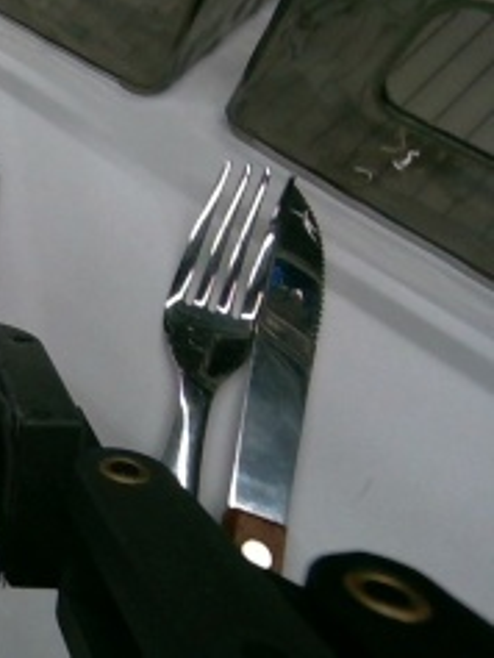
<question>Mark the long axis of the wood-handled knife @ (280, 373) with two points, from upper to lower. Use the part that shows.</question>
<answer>(305, 181) and (253, 564)</answer>
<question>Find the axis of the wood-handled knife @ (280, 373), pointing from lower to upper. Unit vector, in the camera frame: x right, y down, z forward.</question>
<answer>x=0.12, y=-0.83, z=0.55</answer>
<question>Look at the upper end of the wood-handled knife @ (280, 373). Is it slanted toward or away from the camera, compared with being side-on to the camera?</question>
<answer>Away from the camera.</answer>
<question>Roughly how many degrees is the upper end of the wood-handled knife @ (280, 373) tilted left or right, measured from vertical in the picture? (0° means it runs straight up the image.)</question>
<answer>Right by 8°.</answer>
